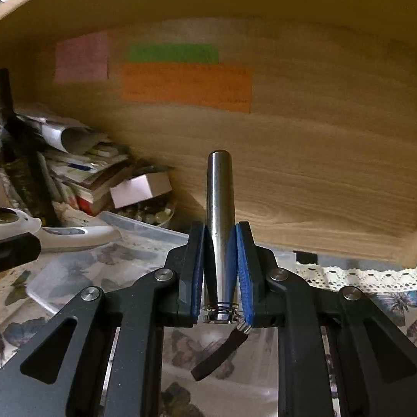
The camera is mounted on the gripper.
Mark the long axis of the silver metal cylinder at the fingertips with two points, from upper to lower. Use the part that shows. (219,150) and (221,323)
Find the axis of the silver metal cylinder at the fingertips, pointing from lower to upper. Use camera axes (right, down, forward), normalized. (0.02, -0.83, 0.56)
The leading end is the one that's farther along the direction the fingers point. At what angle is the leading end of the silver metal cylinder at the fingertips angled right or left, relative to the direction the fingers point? 0°
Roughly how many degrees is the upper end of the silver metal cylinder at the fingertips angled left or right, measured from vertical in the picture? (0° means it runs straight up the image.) 1° left
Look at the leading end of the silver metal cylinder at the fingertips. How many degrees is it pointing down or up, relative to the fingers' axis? 33° up
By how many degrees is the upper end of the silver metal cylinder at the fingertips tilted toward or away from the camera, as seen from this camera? 31° away from the camera
